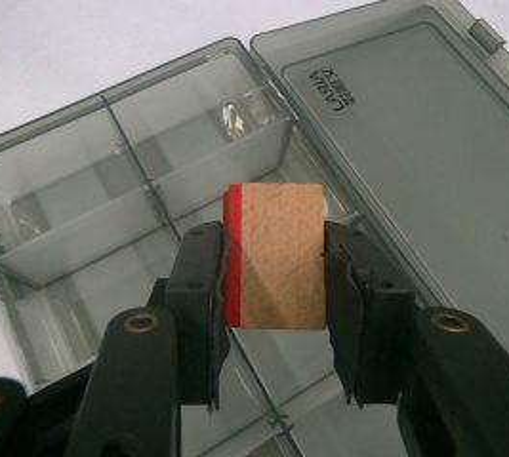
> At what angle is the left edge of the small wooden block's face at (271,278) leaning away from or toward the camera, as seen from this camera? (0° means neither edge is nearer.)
1° away
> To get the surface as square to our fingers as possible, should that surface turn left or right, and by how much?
turn it 6° right
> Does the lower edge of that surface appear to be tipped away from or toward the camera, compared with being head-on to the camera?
away
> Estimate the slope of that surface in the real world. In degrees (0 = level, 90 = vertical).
27°
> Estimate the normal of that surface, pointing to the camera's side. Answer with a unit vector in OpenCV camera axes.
(-0.05, 0.13, -0.99)
